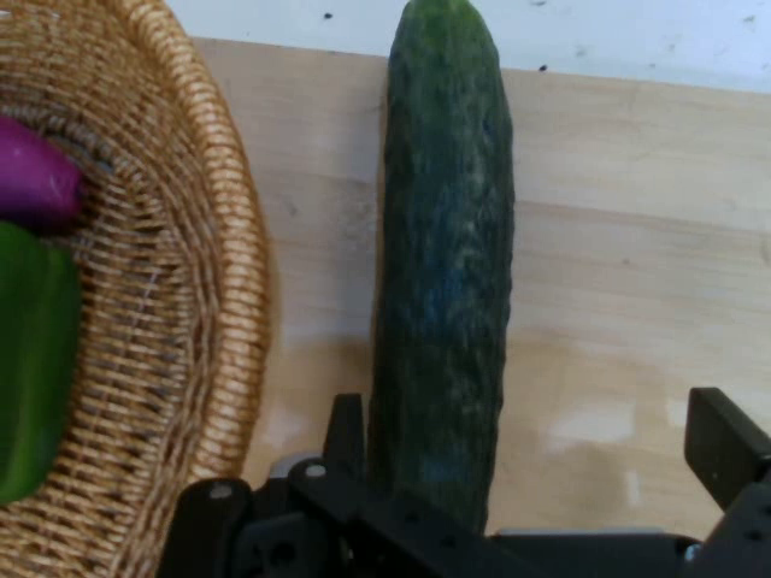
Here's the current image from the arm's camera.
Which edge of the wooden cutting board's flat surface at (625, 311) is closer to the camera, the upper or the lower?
lower
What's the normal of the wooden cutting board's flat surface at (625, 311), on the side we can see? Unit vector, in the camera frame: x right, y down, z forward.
[-0.15, -0.18, -0.97]
